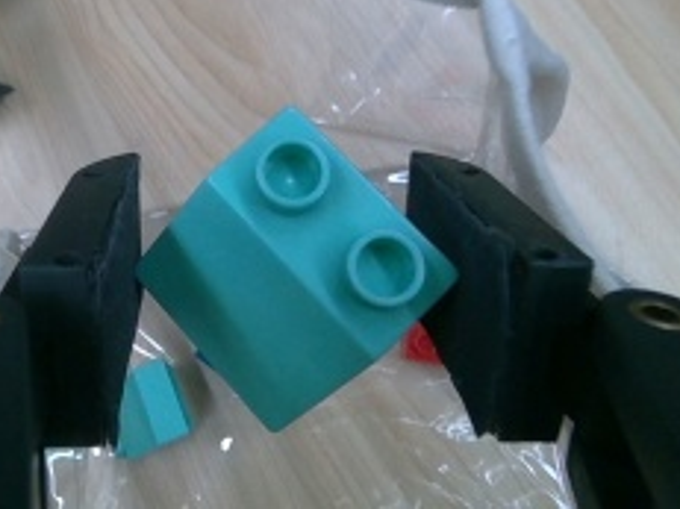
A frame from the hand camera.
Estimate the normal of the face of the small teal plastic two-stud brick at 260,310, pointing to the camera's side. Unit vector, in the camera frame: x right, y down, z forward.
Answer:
(-0.27, 0.38, -0.89)
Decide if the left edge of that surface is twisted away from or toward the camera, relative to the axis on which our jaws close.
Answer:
away
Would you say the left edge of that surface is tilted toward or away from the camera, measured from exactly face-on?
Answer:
away
